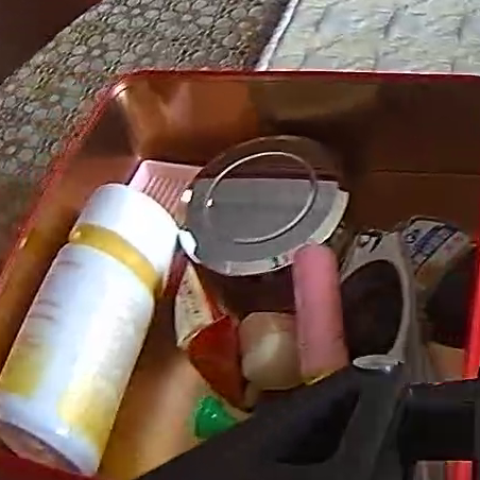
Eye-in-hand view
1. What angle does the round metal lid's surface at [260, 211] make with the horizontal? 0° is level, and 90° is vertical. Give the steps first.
Normal (right, down, forward): x=-0.30, y=-0.65, z=-0.70
Up: x=-0.30, y=-0.67, z=-0.68
Result: 1°
